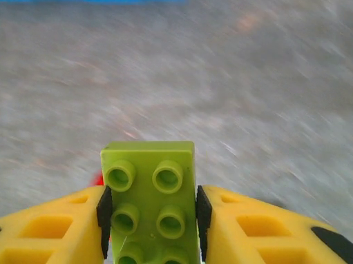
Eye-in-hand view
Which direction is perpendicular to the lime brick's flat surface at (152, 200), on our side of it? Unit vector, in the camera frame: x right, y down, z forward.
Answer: (-0.10, 0.27, -0.96)
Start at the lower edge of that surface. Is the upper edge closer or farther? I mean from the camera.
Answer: closer
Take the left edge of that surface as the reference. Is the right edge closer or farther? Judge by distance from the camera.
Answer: closer
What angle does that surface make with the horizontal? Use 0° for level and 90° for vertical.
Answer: 22 degrees
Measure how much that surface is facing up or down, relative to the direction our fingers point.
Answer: up by 18 degrees
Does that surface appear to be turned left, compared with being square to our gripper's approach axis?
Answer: yes
